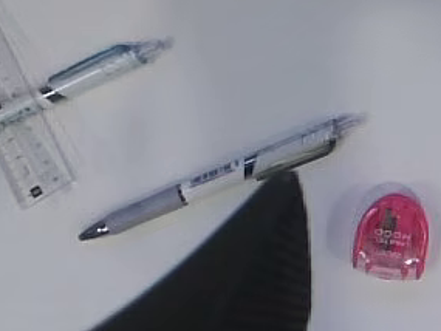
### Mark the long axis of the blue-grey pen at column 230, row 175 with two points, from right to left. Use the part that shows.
column 364, row 121 and column 78, row 236

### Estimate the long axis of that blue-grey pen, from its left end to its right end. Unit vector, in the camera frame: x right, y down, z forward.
[0.90, -0.35, -0.24]

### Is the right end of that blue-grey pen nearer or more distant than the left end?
nearer

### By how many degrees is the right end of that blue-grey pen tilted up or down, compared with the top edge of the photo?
22 degrees up

